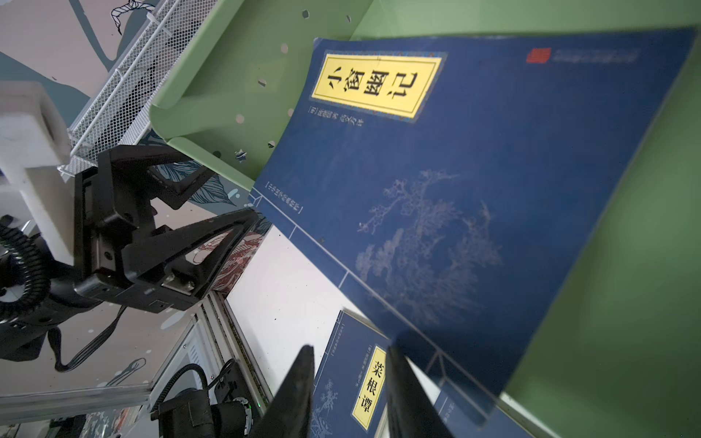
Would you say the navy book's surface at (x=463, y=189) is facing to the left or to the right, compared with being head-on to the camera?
left
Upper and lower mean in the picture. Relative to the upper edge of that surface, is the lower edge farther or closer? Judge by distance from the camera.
closer
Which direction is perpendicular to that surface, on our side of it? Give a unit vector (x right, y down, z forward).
(-0.59, -0.27, -0.77)
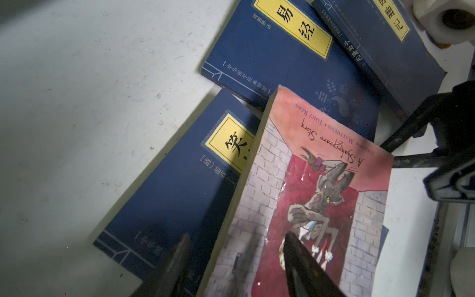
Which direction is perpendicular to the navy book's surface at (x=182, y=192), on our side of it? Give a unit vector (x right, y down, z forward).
(0.22, -0.15, -0.96)
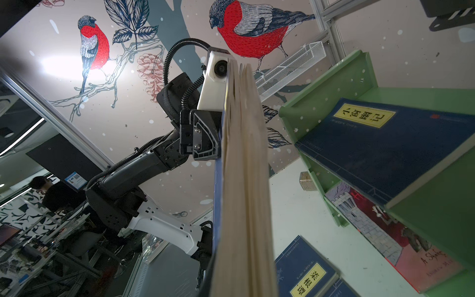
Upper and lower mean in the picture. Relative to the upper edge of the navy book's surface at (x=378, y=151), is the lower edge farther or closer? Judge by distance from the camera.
closer
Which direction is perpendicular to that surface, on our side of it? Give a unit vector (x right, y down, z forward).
(-0.63, -0.69, -0.37)
